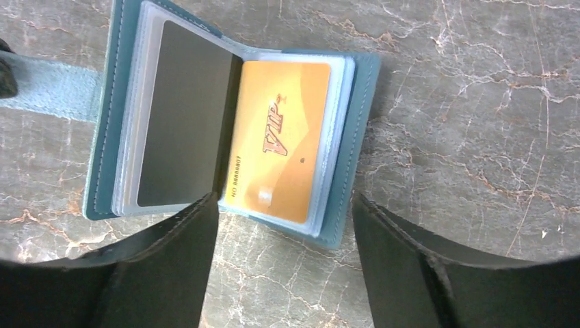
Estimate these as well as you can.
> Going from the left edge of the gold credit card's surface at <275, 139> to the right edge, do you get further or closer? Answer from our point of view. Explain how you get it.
Normal (right, down, forward): (-0.37, 0.04, -0.93)
Result: closer
